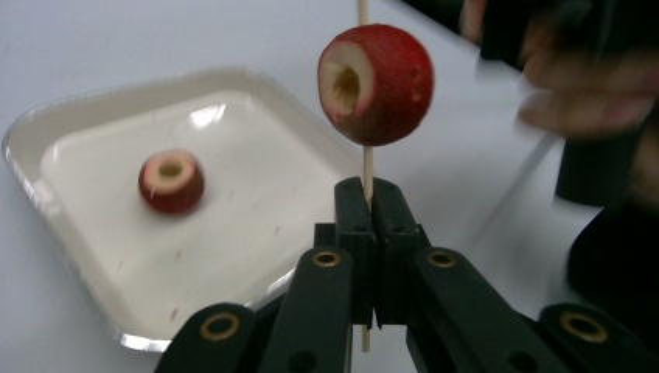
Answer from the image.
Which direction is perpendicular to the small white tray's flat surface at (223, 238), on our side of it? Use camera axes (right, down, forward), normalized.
x=0.25, y=-0.64, z=-0.73
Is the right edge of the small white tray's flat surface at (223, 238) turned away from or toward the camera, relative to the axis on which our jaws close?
away
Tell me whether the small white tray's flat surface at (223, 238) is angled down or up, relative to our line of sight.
up
